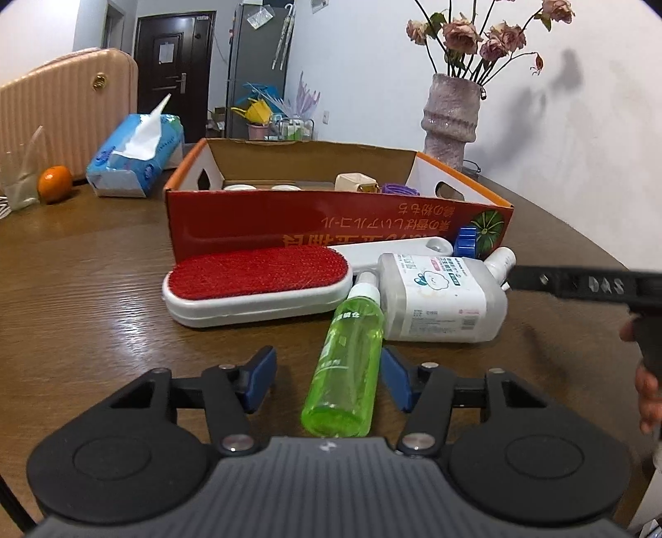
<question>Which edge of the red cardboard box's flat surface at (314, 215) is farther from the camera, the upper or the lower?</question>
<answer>The lower edge.</answer>
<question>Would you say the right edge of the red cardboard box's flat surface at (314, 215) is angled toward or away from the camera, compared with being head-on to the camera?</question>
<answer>Away from the camera.</answer>
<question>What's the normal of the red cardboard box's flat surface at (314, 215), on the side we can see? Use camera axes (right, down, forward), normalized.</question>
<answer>x=0.24, y=0.55, z=-0.80</answer>
